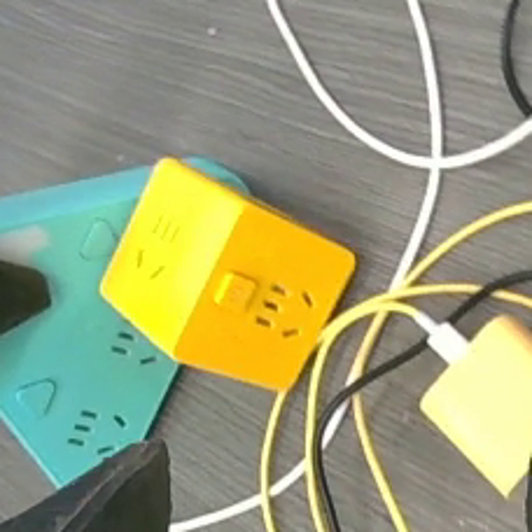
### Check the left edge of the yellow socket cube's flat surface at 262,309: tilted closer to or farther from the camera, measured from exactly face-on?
Closer

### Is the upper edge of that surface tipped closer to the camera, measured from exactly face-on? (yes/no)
Yes

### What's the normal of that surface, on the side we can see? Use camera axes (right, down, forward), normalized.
[0.55, 0.35, -0.76]

